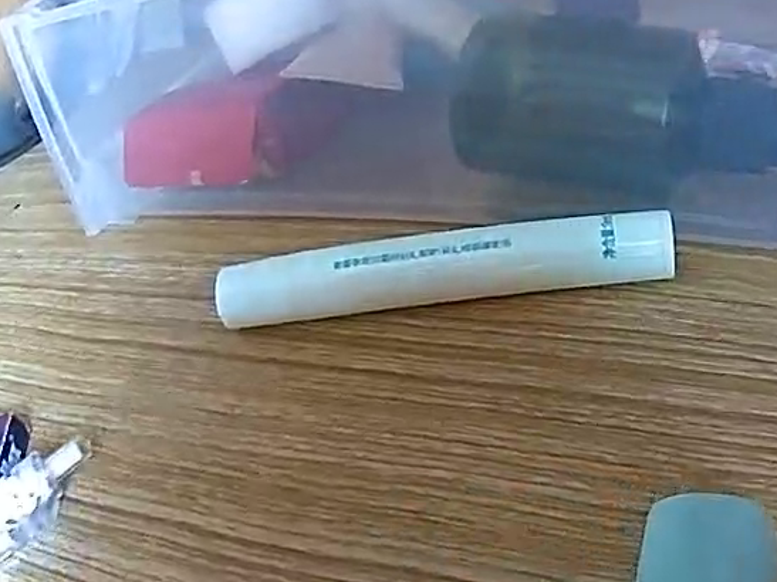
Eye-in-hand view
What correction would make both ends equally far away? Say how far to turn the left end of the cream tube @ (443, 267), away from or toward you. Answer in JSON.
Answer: {"turn": "toward", "degrees": 12}
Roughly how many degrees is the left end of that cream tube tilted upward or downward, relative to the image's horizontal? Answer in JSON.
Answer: {"direction": "down", "degrees": 7}
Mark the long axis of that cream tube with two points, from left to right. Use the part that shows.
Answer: (215, 301) and (674, 243)
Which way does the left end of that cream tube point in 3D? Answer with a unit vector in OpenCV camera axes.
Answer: x=-0.96, y=0.12, z=0.26
